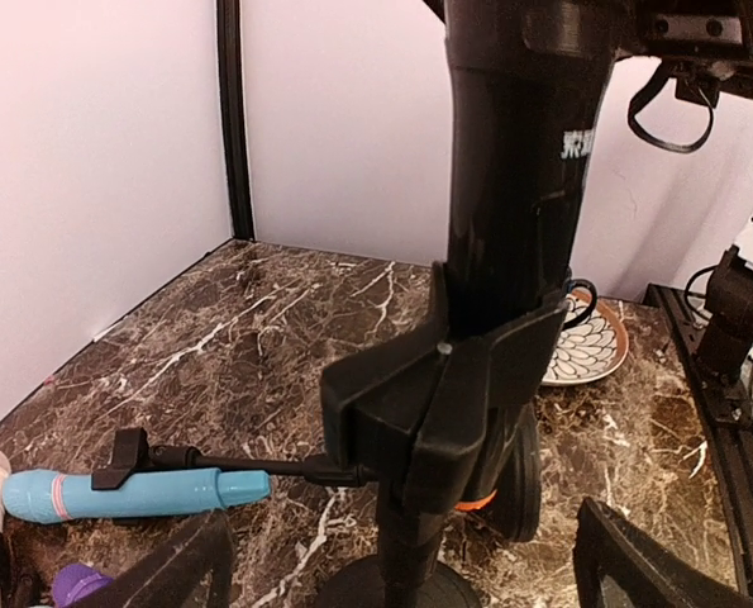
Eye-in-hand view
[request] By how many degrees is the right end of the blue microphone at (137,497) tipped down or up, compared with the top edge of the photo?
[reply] up by 2°
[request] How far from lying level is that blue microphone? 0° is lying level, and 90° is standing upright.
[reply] 1°
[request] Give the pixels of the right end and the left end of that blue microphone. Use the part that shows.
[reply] (270,485) and (2,497)
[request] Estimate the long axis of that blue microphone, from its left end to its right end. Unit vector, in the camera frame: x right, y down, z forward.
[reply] [0.98, -0.12, 0.17]
